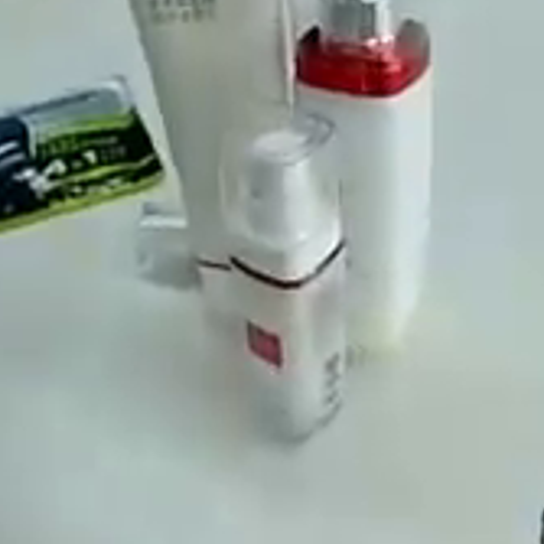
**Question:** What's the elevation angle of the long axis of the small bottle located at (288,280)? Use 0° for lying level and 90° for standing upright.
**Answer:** 84°

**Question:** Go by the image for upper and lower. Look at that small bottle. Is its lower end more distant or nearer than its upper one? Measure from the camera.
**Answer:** More distant

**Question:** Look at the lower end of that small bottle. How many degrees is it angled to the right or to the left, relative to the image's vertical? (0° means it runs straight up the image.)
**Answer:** Right by 6°

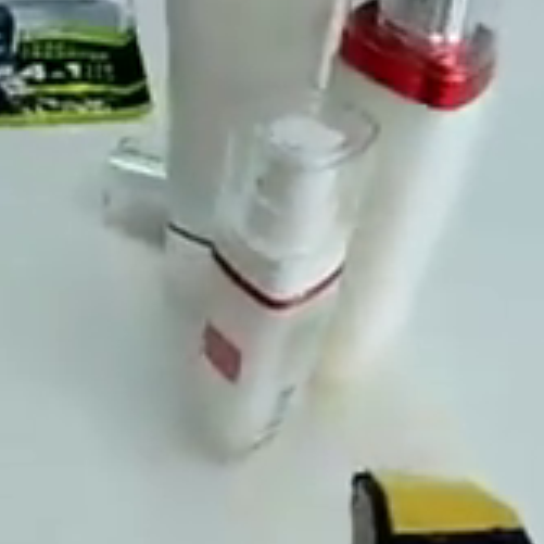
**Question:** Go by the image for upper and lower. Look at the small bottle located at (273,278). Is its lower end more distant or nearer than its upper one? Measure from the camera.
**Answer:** More distant

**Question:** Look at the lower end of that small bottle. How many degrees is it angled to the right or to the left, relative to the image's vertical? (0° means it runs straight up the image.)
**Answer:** Left by 13°

